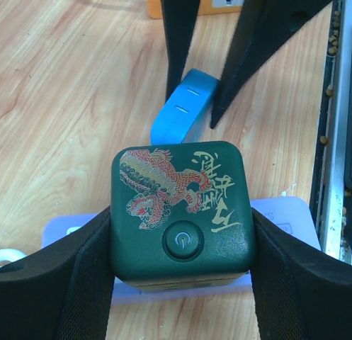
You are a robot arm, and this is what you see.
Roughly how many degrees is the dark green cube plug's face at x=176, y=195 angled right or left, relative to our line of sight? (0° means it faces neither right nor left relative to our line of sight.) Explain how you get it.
Normal (right, down, forward): x=-0.02, y=-0.42, z=-0.91
Result: left by 1°
